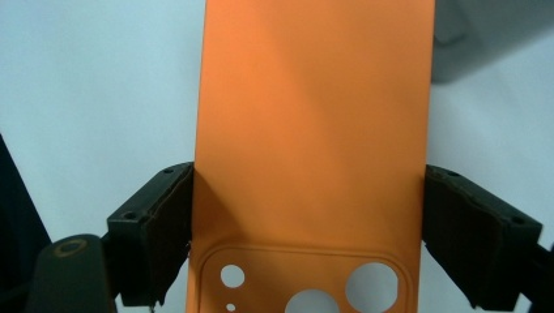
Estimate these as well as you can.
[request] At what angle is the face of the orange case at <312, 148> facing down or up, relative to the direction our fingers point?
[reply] 18 degrees up
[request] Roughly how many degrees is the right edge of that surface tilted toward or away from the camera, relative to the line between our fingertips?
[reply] 1 degree toward
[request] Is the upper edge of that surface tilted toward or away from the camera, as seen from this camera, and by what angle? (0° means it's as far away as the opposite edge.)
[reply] 3 degrees away
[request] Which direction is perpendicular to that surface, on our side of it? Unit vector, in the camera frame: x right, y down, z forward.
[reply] [0.00, -0.02, -1.00]
